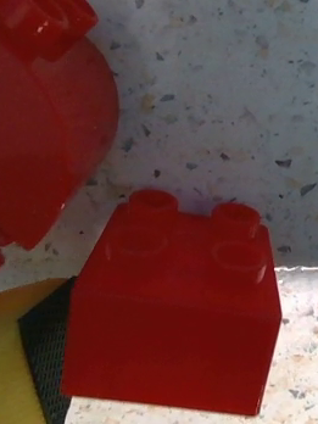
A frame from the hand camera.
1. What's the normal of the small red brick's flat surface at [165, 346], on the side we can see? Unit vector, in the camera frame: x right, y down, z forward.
x=-0.15, y=0.41, z=-0.90
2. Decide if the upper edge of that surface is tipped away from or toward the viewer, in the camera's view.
Toward the viewer
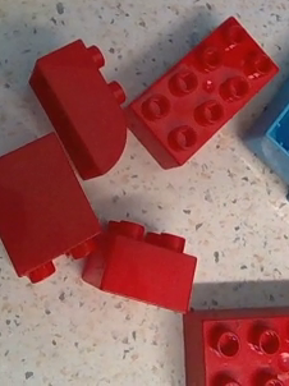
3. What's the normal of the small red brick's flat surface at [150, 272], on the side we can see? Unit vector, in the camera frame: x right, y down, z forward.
x=0.31, y=-0.03, z=-0.95
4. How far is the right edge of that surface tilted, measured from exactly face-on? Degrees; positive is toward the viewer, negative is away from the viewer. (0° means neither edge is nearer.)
-19
